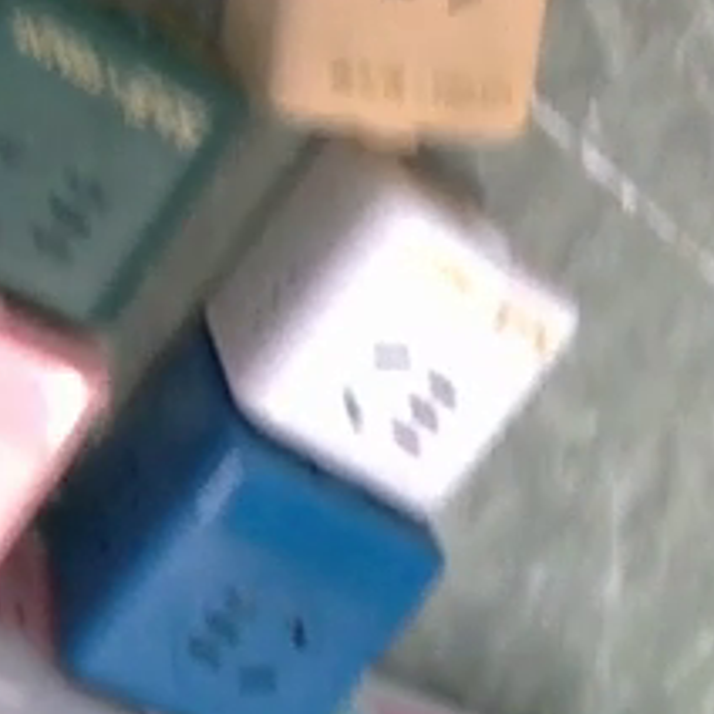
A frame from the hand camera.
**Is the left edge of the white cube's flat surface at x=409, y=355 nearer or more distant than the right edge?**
nearer

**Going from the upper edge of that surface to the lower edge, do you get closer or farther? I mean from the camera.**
farther

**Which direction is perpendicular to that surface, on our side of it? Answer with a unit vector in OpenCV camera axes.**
(0.23, 0.41, -0.88)

